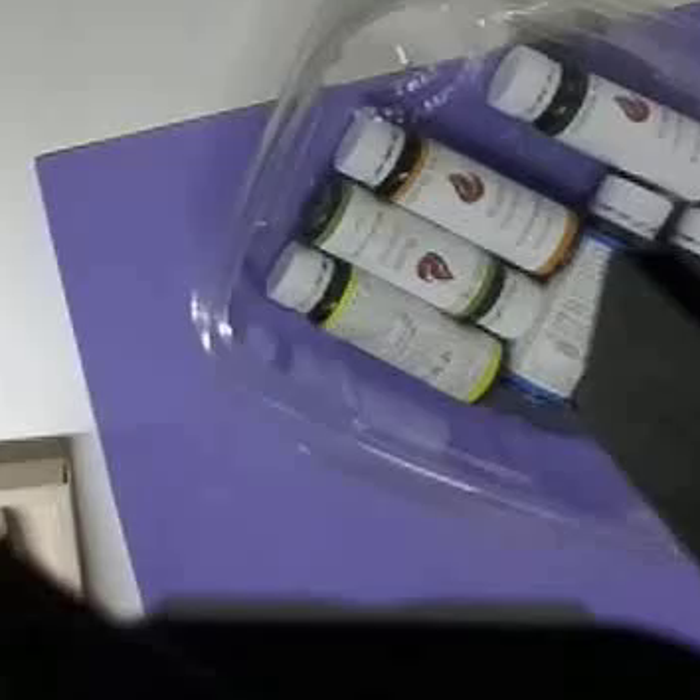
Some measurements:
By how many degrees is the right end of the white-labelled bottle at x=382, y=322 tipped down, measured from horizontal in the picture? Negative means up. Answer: 27
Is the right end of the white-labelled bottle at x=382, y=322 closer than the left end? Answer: No
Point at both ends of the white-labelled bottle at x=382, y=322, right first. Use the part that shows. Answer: x=496, y=381 and x=273, y=266
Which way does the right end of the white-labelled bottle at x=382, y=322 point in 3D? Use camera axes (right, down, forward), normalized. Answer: [0.86, 0.45, 0.24]
